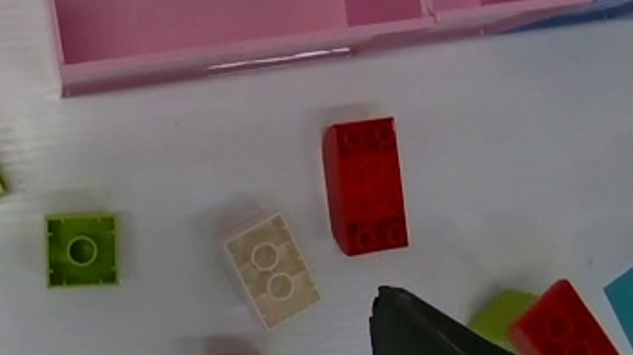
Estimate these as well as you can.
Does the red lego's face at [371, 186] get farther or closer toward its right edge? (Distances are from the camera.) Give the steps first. Normal (right, down, forward): x=0.33, y=-0.01, z=-0.94
Result: Farther
